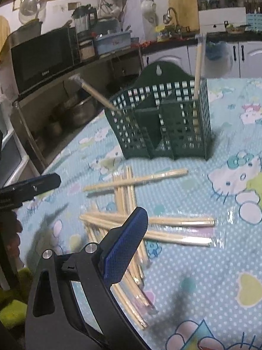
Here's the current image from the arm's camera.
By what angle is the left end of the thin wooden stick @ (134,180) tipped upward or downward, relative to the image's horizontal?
Down by 10°
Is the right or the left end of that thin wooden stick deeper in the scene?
Left
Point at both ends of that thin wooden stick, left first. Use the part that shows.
(82,189) and (188,171)
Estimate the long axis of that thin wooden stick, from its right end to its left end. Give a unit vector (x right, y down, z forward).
x=-0.94, y=0.17, z=0.31
